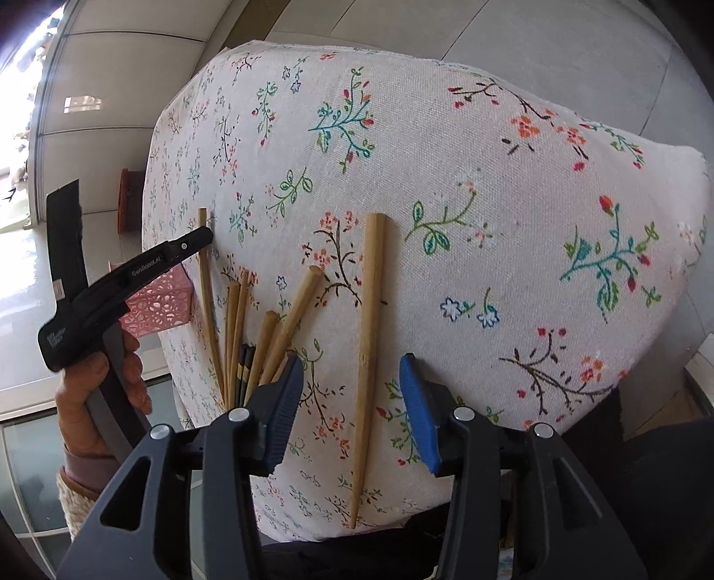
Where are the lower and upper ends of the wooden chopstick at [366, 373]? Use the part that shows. [354, 529] and [374, 213]
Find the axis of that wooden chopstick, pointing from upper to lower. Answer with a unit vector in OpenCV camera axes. (-0.04, 0.97, 0.23)
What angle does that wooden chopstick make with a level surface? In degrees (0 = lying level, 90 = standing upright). 0 degrees.
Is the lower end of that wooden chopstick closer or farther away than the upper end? Farther away.
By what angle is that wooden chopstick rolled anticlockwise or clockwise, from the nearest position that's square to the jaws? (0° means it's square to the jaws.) 2 degrees clockwise.
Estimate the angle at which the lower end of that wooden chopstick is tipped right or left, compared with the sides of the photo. 4 degrees left.
